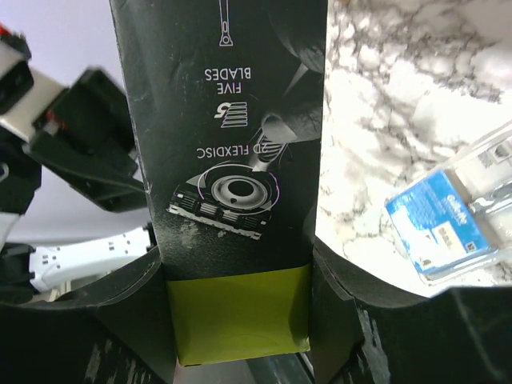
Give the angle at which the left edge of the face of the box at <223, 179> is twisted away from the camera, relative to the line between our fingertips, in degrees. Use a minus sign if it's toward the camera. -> -7
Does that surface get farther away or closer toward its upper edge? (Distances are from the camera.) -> Closer
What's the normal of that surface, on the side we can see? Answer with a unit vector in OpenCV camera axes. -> [0.12, 0.37, -0.92]
